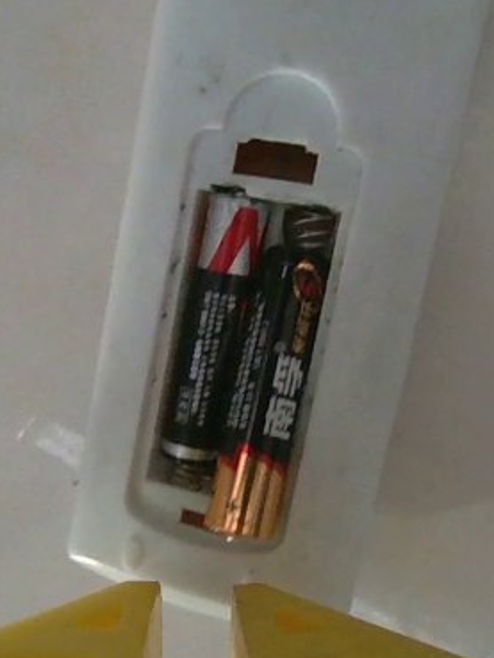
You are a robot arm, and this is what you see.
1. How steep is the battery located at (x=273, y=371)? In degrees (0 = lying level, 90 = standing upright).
4 deg
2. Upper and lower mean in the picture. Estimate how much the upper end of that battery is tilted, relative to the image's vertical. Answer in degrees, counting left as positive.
-12
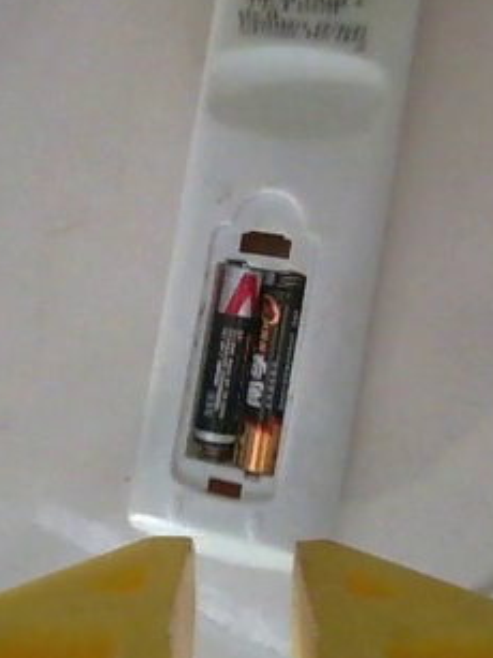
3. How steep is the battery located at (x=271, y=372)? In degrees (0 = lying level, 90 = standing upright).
1 deg
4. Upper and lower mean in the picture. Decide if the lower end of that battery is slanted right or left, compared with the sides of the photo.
Left
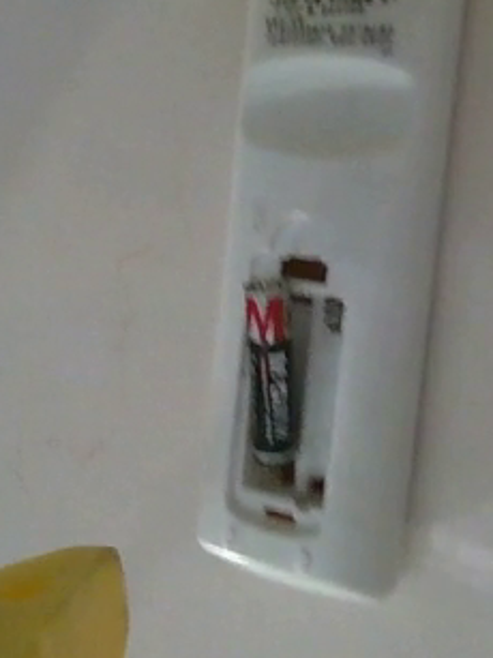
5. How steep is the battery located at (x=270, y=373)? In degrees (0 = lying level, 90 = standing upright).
8 deg
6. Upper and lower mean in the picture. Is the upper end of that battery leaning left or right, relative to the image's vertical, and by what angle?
3 deg left
